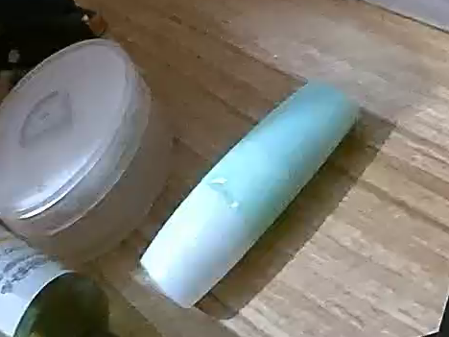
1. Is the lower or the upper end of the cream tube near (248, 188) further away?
the upper end
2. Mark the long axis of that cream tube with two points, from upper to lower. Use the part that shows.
(339, 88) and (162, 292)
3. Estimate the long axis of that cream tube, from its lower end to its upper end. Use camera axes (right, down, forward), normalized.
[0.68, -0.71, 0.18]
